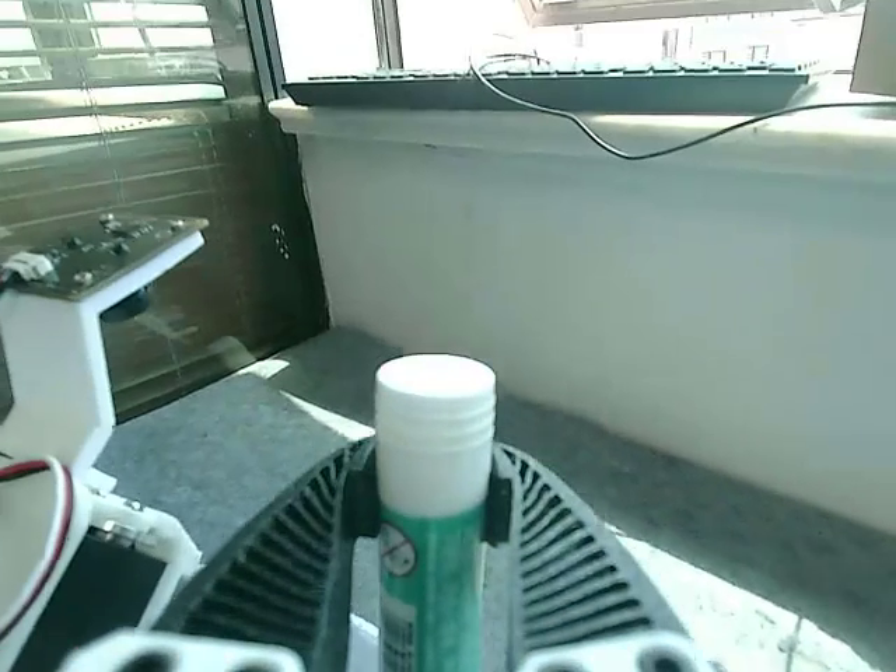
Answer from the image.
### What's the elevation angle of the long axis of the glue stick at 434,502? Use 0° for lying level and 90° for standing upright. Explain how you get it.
Ends: lower 430,671; upper 437,354
Axis, upper to lower (right, down, forward): (-0.03, 0.97, 0.24)
Up: (-0.10, -0.89, -0.44)
Result: 76°

